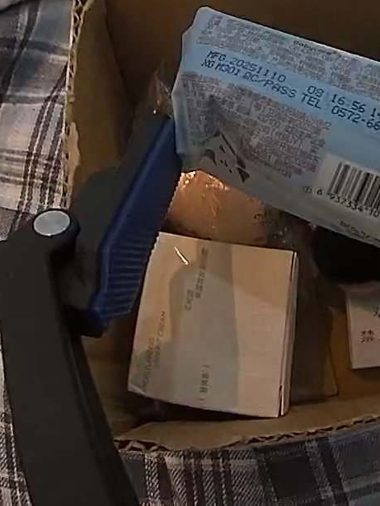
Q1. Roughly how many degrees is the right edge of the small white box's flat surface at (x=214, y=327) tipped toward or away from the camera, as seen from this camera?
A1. toward by 5°

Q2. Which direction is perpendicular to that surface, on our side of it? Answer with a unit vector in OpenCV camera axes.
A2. [-0.12, -0.19, -0.97]

